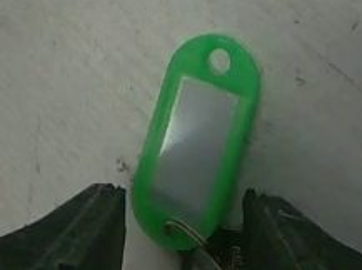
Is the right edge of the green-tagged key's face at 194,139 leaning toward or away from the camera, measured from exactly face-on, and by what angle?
7° toward.
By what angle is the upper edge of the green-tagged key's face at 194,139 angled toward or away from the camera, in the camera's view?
5° toward.
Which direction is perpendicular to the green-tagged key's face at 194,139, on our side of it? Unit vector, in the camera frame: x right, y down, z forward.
[-0.14, 0.08, -0.99]
